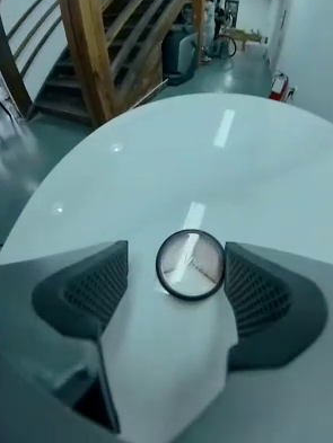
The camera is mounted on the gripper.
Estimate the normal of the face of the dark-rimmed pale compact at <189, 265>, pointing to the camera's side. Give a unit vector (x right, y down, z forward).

(-0.02, -0.34, -0.94)

